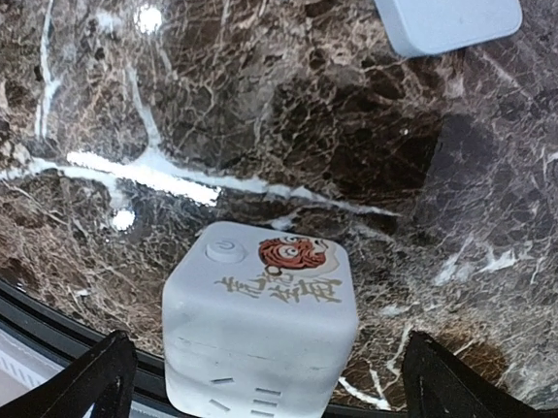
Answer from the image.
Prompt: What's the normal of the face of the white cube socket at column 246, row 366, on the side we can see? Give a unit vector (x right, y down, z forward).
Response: x=-0.10, y=0.29, z=-0.95

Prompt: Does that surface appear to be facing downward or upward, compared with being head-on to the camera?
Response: down

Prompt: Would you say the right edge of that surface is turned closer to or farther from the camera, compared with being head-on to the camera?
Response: closer

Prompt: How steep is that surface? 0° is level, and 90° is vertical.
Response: 3°

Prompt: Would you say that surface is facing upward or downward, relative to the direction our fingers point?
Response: up

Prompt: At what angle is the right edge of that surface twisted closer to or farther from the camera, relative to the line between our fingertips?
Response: 7° closer

